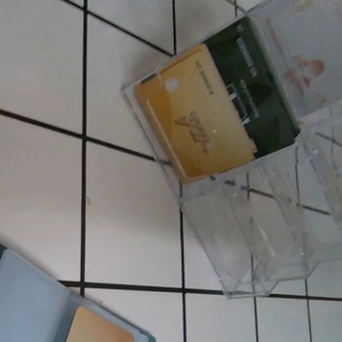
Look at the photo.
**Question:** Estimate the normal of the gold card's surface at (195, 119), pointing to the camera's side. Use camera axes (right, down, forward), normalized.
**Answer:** x=-0.23, y=0.34, z=-0.91

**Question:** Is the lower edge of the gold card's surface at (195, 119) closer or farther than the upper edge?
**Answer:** farther

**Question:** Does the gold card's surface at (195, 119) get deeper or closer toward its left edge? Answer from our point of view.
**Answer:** deeper

